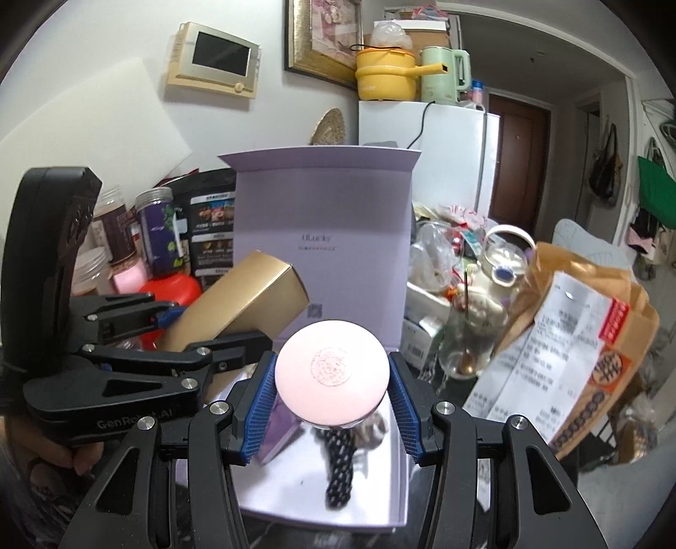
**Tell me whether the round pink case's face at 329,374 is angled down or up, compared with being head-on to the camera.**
Up.

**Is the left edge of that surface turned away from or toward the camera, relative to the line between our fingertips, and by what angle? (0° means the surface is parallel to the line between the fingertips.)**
Away from the camera by 4 degrees.

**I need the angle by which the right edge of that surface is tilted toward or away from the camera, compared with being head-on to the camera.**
Toward the camera by 4 degrees.

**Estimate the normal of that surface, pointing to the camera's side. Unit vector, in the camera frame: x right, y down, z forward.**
(-0.05, -0.67, -0.74)

